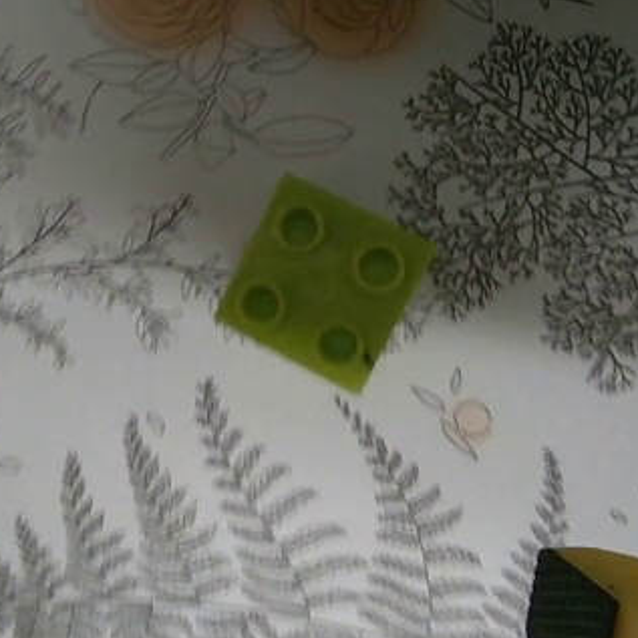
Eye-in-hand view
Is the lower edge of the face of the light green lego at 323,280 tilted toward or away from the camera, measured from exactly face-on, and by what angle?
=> away from the camera by 2°
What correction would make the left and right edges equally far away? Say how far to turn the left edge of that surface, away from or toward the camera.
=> turn it toward the camera by 6°
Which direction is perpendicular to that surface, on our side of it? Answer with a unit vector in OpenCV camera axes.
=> [-0.11, 0.09, -0.99]
